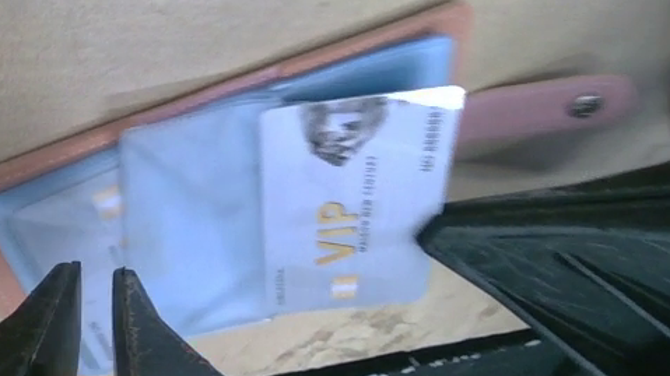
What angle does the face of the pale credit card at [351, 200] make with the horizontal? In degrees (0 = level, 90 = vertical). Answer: 20 degrees
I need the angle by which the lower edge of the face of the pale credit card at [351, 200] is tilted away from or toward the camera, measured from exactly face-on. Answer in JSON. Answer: {"direction": "away", "degrees": 42}
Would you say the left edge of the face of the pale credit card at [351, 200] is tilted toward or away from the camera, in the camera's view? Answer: toward
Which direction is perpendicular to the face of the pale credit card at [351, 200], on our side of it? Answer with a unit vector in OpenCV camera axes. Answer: x=0.18, y=0.64, z=-0.74
